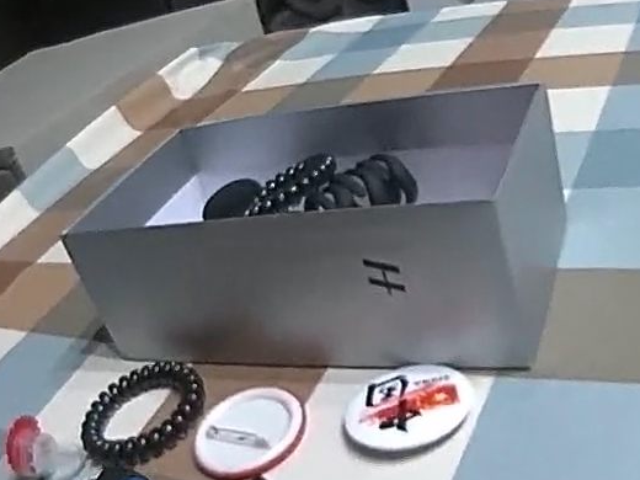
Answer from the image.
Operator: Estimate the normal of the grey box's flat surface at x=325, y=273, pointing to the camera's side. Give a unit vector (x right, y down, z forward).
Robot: x=-0.39, y=0.54, z=-0.75
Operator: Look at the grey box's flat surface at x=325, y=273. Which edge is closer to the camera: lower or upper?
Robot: Upper
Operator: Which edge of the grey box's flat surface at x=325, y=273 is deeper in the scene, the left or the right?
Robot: Left
